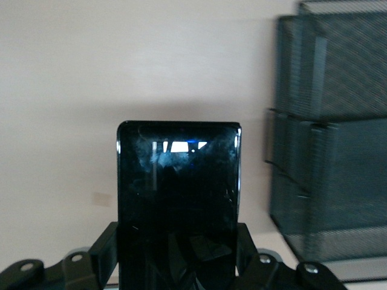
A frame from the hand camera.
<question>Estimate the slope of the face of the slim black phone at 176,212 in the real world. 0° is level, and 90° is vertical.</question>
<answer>13°</answer>
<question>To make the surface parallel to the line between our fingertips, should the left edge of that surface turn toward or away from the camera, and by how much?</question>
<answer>turn it toward the camera by 4°</answer>
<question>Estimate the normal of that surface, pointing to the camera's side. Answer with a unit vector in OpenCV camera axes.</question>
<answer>[-0.06, 0.06, -1.00]</answer>
